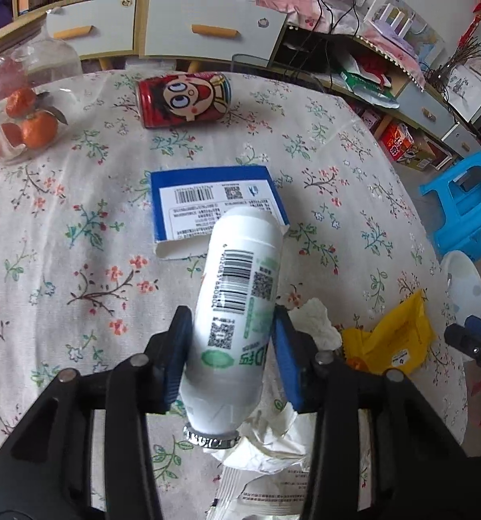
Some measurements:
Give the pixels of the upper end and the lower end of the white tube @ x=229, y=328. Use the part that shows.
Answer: x=248, y=206 and x=209, y=447
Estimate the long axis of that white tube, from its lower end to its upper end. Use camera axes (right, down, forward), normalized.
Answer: x=0.14, y=-0.93, z=0.33
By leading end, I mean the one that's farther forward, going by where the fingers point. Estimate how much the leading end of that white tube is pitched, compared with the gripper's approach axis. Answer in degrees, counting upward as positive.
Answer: 54
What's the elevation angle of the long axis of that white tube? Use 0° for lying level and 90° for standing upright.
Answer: 4 degrees
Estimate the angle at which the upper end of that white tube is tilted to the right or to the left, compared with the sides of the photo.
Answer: 9 degrees right
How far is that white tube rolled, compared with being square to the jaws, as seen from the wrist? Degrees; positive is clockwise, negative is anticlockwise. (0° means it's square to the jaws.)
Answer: 11
